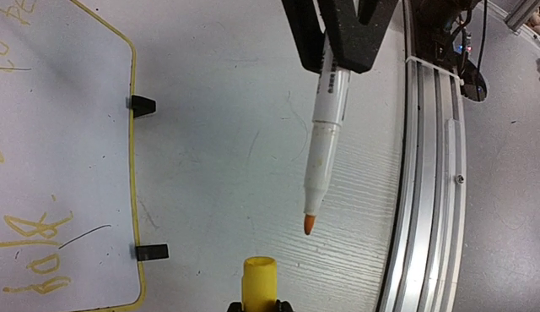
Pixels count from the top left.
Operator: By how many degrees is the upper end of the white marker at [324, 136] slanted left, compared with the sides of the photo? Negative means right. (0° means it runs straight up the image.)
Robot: -9
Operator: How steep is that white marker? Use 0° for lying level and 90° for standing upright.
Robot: 26°.
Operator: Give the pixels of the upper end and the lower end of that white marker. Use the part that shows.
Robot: [338, 37] and [306, 234]
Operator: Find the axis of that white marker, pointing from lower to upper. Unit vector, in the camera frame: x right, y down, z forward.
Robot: [0.17, -0.98, -0.05]
